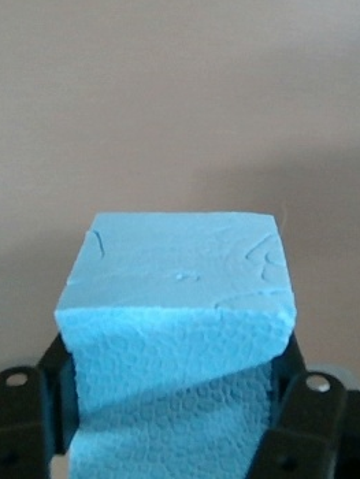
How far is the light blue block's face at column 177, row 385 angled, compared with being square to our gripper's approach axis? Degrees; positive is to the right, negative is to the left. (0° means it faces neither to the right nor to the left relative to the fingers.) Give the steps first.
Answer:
Normal (right, down, forward): x=-0.03, y=0.38, z=-0.92
Fingers: x=0.06, y=-0.24, z=0.97
Result: 1
